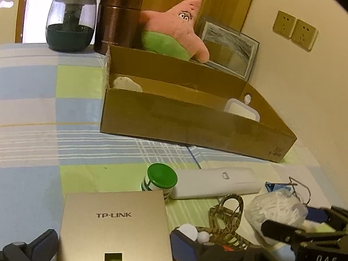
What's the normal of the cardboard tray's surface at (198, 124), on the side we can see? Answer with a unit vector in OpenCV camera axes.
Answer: (0.21, 0.62, -0.75)
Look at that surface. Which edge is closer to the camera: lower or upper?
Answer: the upper edge
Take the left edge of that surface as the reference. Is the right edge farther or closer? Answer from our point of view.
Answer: farther
